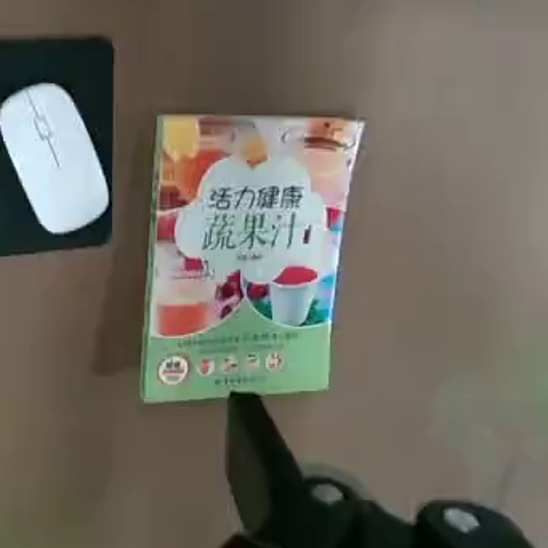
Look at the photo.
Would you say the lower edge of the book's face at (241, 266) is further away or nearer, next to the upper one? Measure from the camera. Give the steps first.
Normal (right, down, forward): x=0.49, y=0.33, z=-0.81
Result: Further away.
